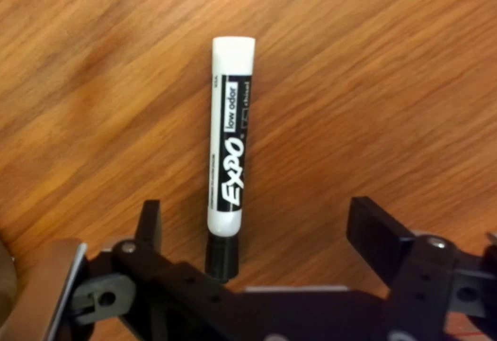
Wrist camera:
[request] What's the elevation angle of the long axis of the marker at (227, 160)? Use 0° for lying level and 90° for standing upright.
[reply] 2 deg.
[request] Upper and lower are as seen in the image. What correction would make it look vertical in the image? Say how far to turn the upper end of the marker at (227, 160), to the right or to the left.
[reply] Turn it left by 4 deg.
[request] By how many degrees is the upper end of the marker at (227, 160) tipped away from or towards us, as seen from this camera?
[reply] Towards by 20 deg.
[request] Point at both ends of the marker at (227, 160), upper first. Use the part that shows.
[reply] (235, 36) and (219, 282)
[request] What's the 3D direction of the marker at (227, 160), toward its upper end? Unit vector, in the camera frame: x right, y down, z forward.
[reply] x=0.08, y=-0.94, z=-0.32
